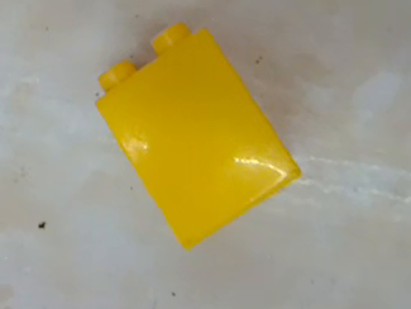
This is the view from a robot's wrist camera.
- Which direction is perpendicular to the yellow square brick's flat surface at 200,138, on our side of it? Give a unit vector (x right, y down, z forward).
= (0.02, 0.03, -1.00)
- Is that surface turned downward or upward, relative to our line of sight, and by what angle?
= 1 degree downward
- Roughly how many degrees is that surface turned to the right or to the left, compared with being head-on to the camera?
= 1 degree to the right
